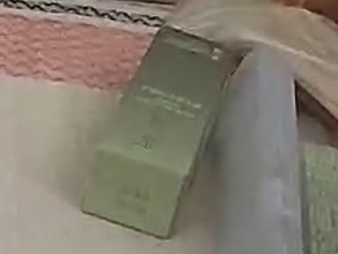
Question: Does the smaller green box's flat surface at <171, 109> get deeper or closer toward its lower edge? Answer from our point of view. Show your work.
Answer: Normal (right, down, forward): [0.12, -0.78, -0.61]
Result: Closer.

